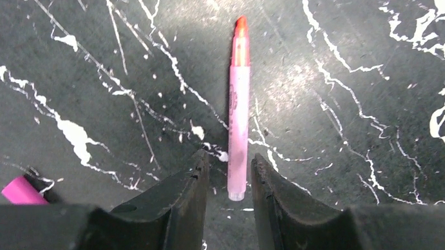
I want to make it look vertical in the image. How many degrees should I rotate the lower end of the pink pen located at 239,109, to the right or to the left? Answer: Turn it right by 2°
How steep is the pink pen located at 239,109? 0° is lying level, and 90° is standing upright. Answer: 0°
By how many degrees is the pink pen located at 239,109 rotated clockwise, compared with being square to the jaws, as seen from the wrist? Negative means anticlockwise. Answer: 1
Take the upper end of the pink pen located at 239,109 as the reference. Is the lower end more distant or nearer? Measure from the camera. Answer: More distant
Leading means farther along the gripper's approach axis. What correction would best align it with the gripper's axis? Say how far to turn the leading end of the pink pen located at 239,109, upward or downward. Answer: Turn it down by 55°
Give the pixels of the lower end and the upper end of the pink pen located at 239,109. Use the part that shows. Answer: 236,200 and 241,16
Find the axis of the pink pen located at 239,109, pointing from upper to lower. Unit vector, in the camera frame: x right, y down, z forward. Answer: [-0.01, 0.97, 0.26]
